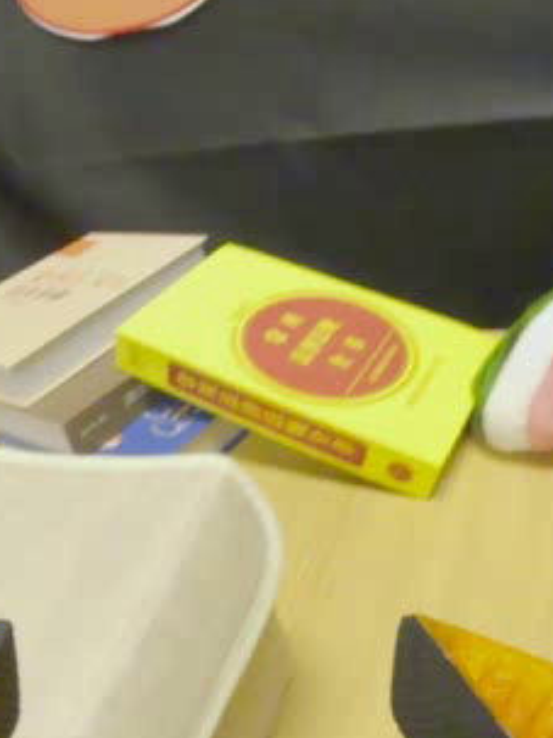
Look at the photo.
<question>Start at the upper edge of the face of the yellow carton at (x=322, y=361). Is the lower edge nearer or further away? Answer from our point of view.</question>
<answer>Nearer.</answer>
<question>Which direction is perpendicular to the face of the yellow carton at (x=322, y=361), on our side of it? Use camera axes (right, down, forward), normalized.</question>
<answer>[0.04, -0.70, -0.72]</answer>
